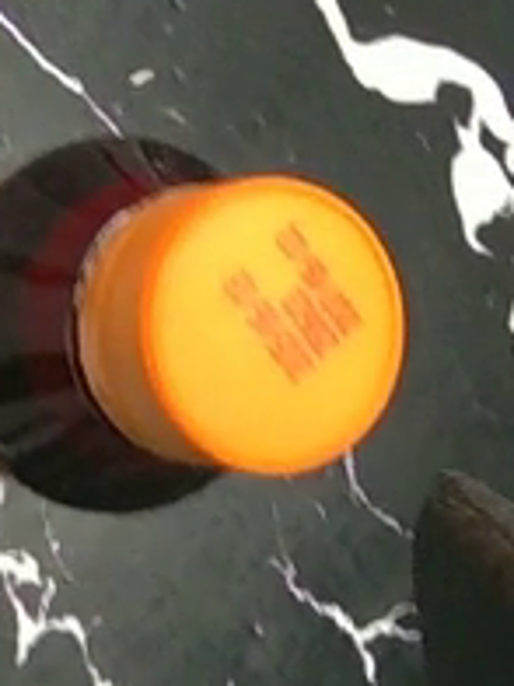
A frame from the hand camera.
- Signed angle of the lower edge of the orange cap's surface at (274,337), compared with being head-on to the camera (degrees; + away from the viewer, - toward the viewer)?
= -1
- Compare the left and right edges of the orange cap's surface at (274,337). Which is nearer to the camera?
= the left edge
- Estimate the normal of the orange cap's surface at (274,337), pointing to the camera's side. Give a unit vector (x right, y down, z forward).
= (0.45, -0.01, -0.89)
